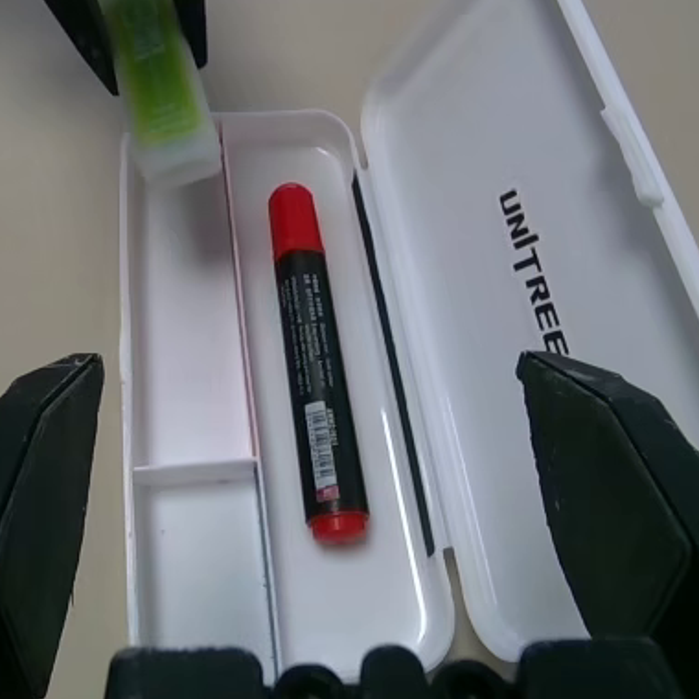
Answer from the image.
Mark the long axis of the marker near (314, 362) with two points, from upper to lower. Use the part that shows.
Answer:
(287, 184) and (342, 544)
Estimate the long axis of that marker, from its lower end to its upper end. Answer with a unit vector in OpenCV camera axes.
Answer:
(-0.16, -0.88, 0.46)
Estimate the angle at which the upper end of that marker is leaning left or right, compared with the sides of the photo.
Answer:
9° left.
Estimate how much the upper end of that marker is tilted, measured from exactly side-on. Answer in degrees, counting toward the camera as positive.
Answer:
-28
